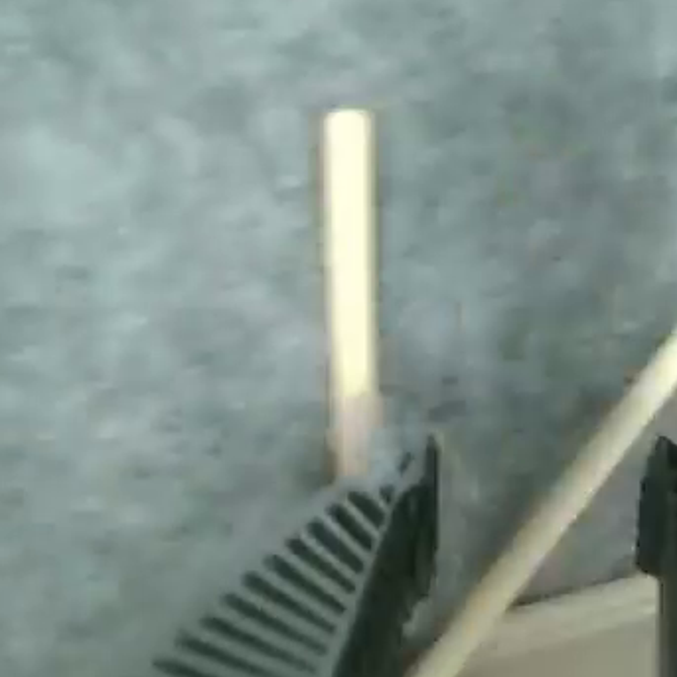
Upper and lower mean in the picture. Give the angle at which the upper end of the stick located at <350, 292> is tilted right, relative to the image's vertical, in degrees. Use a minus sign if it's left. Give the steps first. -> Ends: upper <347, 109>; lower <353, 476>
Result: -1
